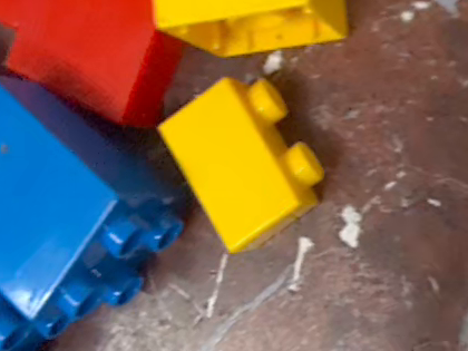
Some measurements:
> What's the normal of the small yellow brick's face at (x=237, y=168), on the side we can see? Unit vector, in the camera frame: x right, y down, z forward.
(-0.39, -0.01, -0.92)
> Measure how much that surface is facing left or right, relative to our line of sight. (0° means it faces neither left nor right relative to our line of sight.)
23° left
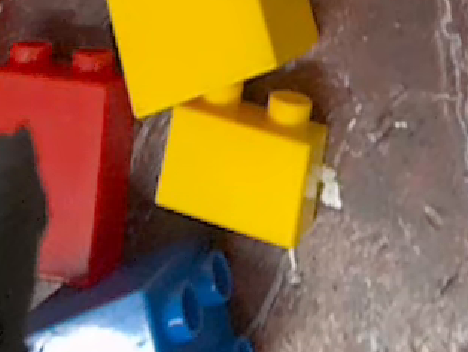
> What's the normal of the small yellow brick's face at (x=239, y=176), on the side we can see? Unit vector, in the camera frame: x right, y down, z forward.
(-0.34, 0.27, -0.90)
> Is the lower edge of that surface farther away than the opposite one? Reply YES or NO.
YES
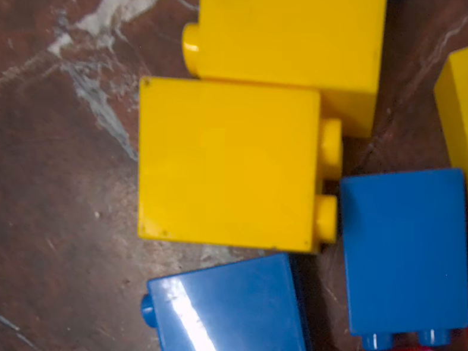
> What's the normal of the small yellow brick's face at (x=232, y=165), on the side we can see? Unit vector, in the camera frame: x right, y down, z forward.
(-0.27, -0.19, -0.94)
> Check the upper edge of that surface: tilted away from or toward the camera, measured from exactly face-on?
Away from the camera
